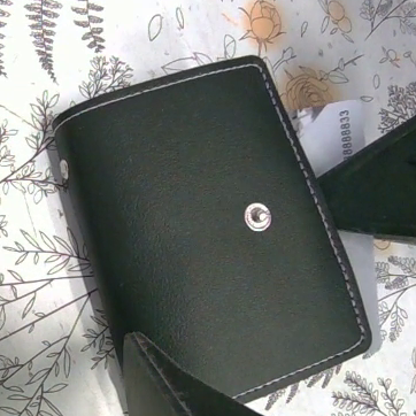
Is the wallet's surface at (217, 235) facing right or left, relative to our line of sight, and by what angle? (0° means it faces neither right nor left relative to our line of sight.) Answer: Right by 21°
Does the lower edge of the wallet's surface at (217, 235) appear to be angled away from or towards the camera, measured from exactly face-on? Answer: Towards the camera
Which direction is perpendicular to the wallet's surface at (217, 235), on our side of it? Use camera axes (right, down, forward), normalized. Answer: x=0.34, y=-0.24, z=-0.91
